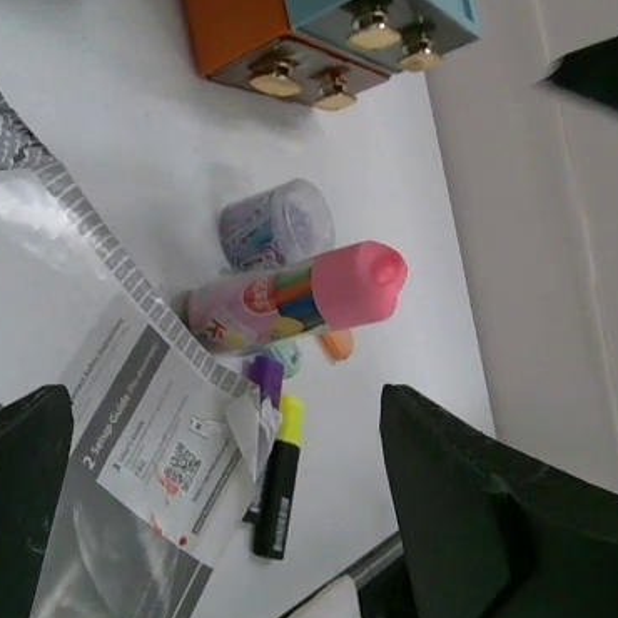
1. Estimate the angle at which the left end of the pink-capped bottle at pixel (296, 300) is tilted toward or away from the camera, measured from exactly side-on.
31° away
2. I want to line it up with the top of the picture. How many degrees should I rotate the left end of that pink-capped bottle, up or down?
turn it 13° up
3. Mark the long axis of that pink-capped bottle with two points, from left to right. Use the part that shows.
(187, 326) and (408, 274)
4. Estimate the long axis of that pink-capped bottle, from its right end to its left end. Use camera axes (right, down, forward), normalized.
[-0.85, 0.19, 0.49]
